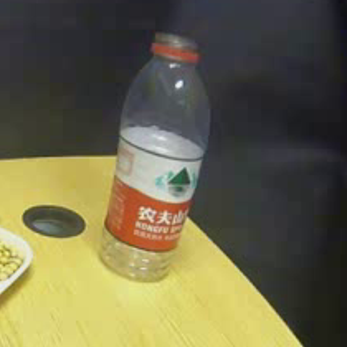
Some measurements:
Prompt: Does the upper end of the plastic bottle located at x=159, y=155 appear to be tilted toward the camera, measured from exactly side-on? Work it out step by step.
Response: Ends: upper x=176, y=35; lower x=127, y=277
Axis, lower to upper (right, down, forward): [0.27, -0.94, -0.23]
Result: Yes

